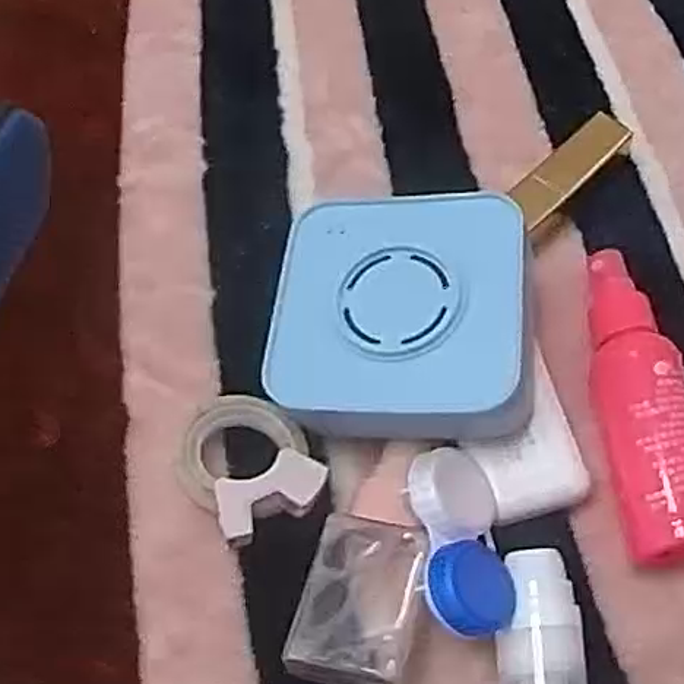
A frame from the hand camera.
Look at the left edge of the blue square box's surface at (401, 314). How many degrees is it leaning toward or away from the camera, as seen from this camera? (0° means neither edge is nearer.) Away from the camera by 14 deg
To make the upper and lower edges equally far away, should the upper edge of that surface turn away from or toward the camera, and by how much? Turn it toward the camera by 24 deg
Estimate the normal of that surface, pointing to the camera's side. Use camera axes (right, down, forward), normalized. x=-0.27, y=-0.38, z=-0.88
